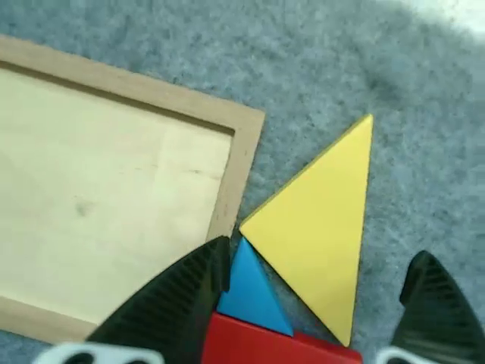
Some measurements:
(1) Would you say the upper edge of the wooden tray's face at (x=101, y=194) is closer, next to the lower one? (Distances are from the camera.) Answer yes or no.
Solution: yes
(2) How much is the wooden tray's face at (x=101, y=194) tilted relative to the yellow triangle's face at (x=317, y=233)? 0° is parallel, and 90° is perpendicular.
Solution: 2°
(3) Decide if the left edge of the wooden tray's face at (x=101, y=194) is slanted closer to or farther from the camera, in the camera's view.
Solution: farther
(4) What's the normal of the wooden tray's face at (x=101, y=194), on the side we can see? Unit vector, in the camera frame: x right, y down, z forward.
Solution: x=-0.08, y=0.14, z=-0.99
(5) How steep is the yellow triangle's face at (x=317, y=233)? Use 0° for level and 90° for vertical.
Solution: 2°
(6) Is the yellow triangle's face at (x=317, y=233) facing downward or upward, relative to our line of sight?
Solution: down
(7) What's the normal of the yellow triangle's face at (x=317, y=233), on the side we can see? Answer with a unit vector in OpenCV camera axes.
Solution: x=-0.05, y=0.16, z=-0.99
